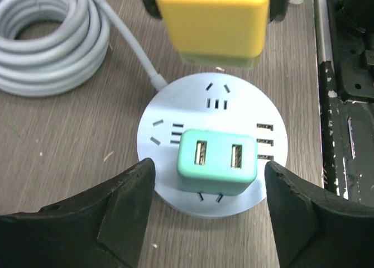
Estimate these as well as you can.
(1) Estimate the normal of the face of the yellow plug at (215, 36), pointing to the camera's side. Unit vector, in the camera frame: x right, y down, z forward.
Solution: x=-0.21, y=0.89, z=-0.40
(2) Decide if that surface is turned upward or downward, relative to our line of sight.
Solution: Downward.
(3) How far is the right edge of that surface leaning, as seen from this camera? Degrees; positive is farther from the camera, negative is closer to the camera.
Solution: -12
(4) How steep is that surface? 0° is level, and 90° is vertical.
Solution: 86°.
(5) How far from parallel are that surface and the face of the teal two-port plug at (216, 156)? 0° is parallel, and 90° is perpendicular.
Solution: 87°.
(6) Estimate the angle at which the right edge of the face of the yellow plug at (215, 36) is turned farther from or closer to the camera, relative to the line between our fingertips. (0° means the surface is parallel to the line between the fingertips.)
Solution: Closer to the camera by 9°.
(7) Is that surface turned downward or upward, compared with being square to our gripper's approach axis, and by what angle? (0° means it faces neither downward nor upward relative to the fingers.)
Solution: Downward by 15°.
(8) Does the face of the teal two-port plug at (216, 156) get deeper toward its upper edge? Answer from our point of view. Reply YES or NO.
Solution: YES
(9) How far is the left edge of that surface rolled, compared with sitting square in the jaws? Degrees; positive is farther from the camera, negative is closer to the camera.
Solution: -4
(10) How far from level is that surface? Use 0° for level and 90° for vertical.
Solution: 2°.
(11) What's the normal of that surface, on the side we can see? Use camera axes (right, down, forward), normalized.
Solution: x=-0.03, y=-0.37, z=-0.93
